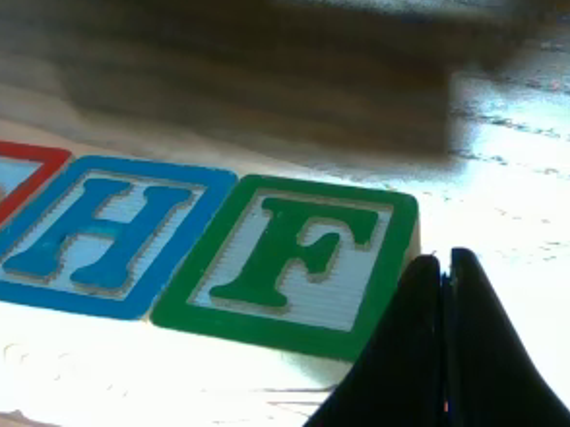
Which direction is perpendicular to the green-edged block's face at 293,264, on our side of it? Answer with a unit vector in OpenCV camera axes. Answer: (-0.16, -0.69, -0.71)
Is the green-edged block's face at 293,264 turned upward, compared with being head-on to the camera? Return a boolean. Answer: true
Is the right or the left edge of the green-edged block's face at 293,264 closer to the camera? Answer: right
